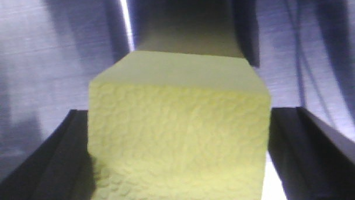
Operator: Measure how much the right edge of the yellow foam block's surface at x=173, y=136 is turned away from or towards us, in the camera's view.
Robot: Towards us by 5°
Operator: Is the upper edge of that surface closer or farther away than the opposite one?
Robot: Closer
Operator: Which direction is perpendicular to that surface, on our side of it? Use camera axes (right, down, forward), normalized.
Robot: [-0.06, 0.19, -0.98]
